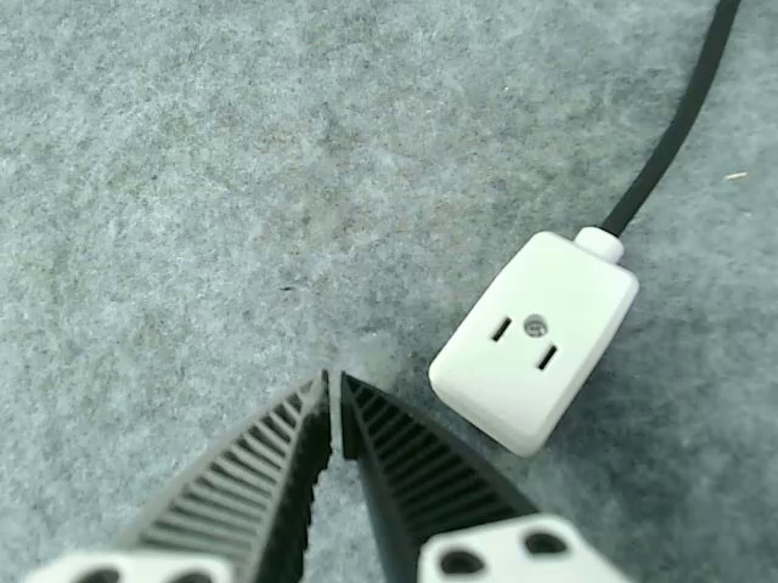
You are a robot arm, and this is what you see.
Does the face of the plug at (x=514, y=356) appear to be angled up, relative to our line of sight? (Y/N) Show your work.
Normal (right, down, forward): (-0.18, -0.31, -0.93)
Result: Y
